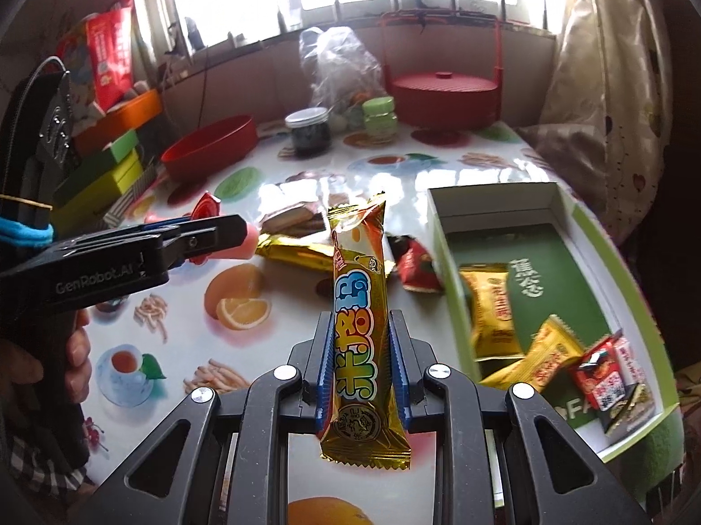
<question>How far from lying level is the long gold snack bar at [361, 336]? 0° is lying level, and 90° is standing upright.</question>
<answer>14 deg</answer>
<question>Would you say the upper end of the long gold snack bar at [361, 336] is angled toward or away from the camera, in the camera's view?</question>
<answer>away</answer>
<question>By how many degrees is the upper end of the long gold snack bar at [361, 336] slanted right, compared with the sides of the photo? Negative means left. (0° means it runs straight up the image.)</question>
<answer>-2</answer>
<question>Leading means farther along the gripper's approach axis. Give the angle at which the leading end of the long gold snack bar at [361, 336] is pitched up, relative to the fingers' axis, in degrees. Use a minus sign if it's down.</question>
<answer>43</answer>
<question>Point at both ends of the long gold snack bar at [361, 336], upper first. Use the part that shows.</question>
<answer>[356, 196] and [365, 473]</answer>
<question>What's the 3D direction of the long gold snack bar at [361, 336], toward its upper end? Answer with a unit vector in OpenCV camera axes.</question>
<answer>[-0.01, -0.87, 0.48]</answer>
